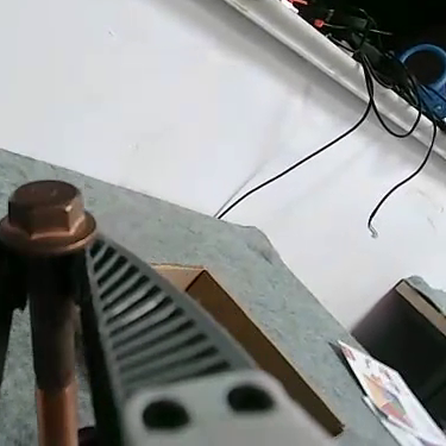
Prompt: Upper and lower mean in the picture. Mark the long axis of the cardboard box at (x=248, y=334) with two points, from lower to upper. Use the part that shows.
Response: (x=340, y=433) and (x=169, y=251)

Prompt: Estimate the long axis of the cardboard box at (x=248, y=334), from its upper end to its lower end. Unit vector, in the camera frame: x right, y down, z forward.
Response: [0.66, 0.63, -0.41]

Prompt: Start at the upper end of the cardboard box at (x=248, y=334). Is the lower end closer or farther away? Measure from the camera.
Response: Closer.

